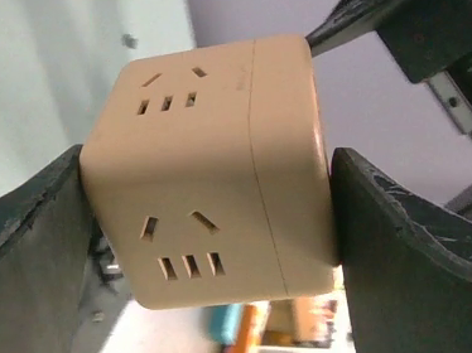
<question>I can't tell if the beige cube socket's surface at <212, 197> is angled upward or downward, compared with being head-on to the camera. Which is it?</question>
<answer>Downward</answer>
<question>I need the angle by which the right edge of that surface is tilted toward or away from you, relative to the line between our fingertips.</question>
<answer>Toward me by 3°</answer>
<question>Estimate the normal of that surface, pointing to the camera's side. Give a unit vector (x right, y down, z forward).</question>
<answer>[-0.03, 0.59, -0.81]</answer>
